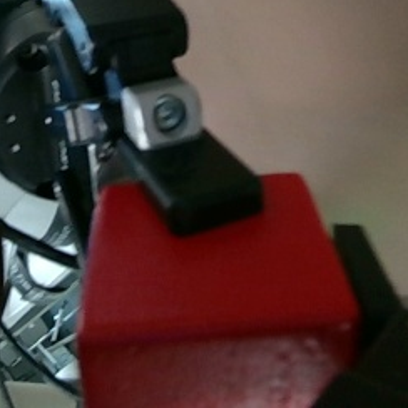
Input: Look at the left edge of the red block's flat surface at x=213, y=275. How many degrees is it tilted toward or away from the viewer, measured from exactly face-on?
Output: Away by 7°.
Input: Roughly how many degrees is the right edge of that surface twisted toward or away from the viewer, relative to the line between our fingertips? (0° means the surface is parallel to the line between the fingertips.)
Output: Toward by 4°.
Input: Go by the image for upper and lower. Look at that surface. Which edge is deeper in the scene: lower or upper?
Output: Upper.
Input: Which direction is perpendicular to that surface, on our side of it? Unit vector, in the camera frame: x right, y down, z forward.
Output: x=-0.09, y=-0.82, z=-0.56
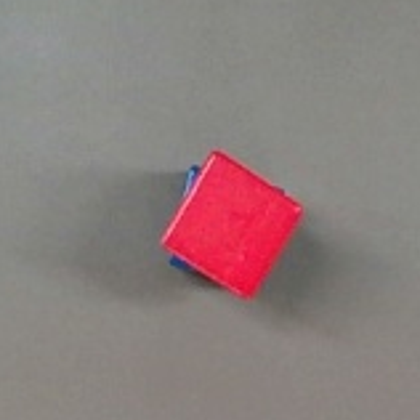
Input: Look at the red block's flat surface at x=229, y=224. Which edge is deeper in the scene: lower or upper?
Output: Lower.
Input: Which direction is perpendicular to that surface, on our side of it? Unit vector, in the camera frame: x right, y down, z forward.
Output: x=-0.04, y=0.16, z=-0.99
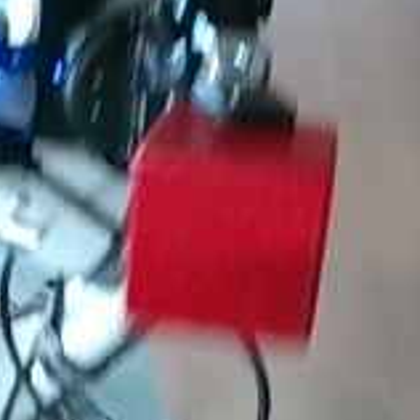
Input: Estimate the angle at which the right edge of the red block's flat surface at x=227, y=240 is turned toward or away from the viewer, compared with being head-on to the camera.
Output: Toward by 3°.
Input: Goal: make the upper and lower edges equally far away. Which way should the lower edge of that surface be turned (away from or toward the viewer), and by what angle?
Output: Turn it toward the viewer by 16°.
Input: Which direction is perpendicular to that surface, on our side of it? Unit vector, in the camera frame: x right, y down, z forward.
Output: x=-0.07, y=0.25, z=-0.97
